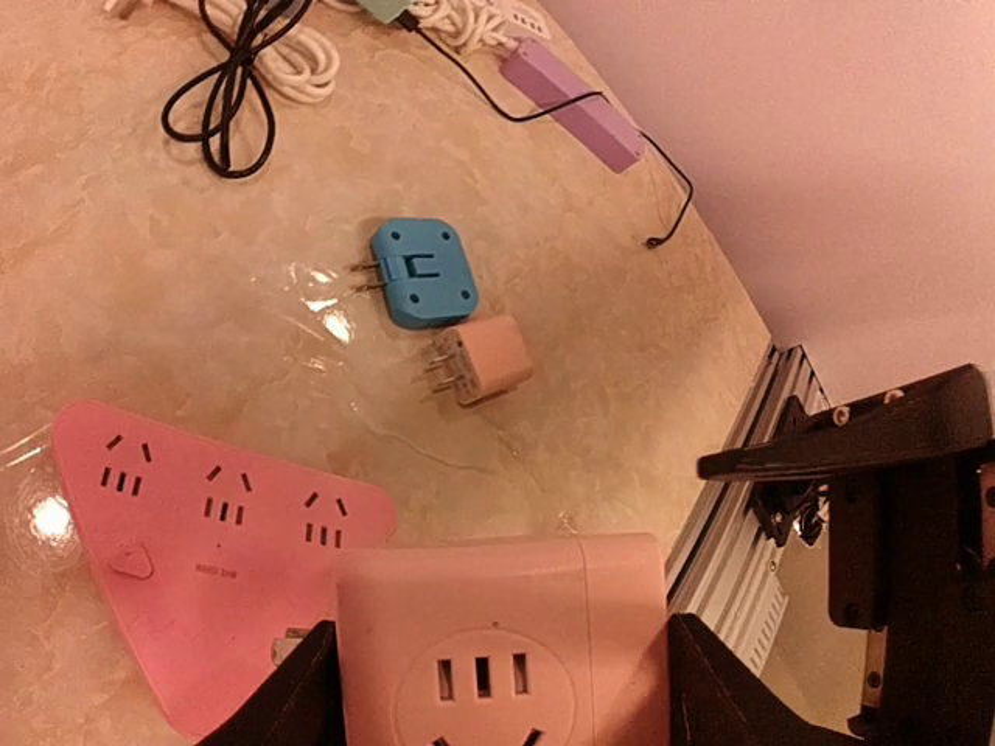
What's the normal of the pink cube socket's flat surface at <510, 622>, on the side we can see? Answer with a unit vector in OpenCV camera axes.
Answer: x=0.16, y=-0.25, z=-0.96
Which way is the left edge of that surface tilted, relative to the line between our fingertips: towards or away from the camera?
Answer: Towards
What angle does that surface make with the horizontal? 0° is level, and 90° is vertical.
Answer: 28 degrees
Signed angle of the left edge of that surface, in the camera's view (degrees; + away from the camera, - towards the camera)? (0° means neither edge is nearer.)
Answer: -10
